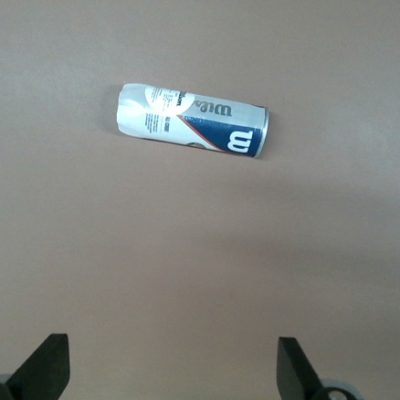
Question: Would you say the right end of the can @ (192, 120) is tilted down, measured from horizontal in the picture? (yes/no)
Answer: Yes.

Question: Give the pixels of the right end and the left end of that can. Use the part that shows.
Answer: (265, 137) and (118, 103)

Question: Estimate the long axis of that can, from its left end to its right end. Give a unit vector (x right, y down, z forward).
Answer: [0.97, 0.22, 0.05]

